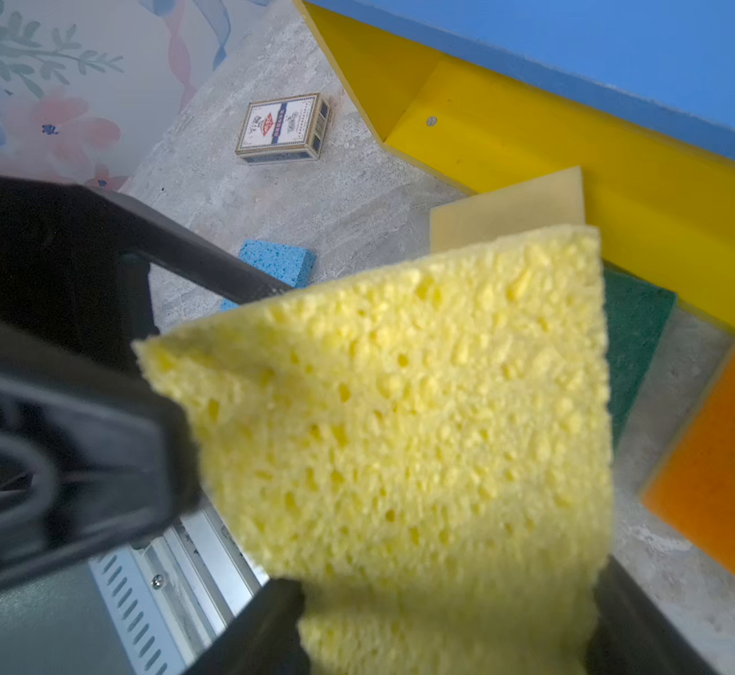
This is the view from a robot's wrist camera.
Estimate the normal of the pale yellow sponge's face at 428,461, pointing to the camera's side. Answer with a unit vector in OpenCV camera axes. [-0.20, 0.26, -0.95]
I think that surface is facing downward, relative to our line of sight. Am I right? Yes.
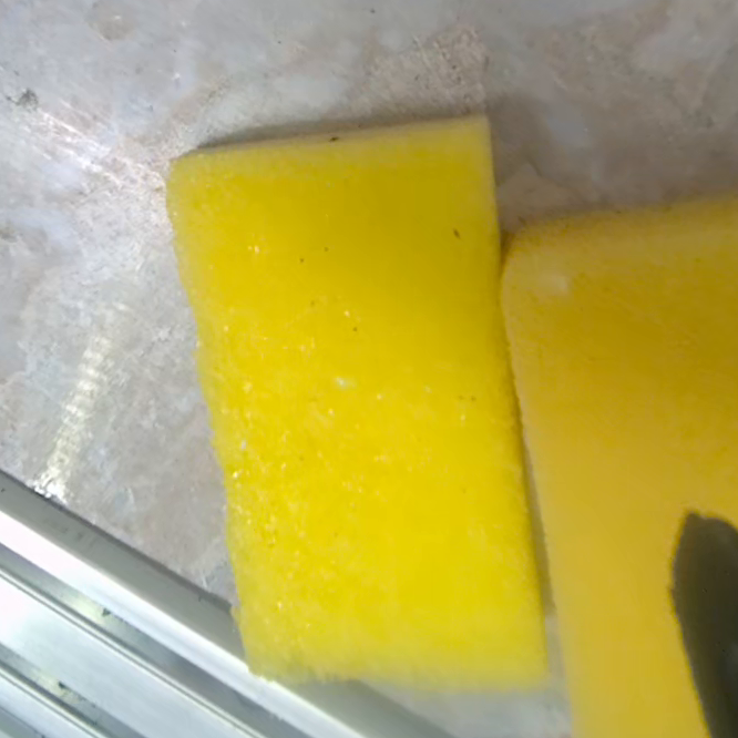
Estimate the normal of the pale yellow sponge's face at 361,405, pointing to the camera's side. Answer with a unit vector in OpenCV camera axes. [-0.16, 0.46, -0.88]
